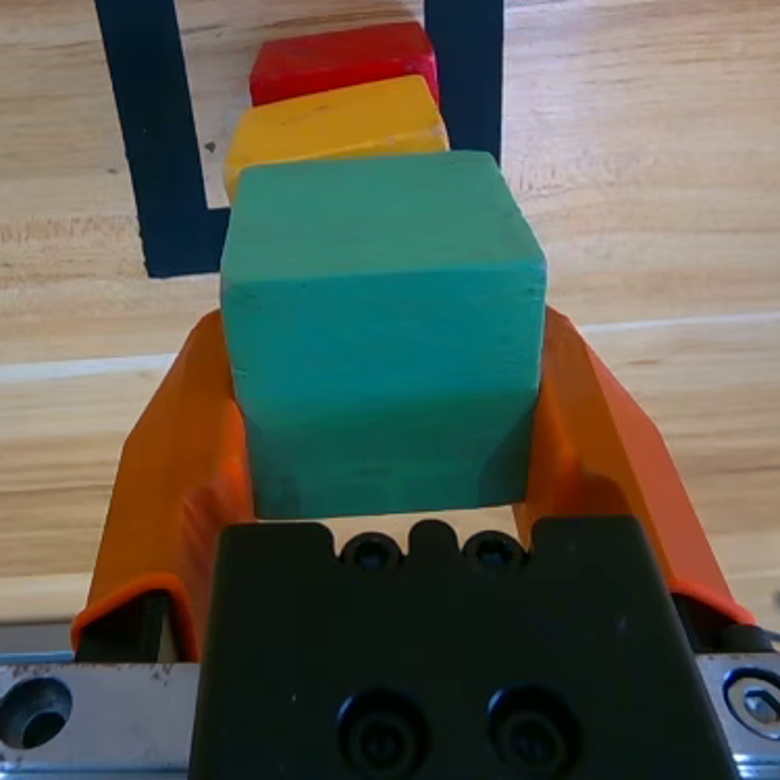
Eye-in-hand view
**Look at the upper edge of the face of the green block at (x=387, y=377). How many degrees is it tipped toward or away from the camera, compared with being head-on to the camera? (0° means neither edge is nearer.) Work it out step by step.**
Normal (right, down, forward): [0.05, 0.65, -0.76]
Result: Toward by 40°

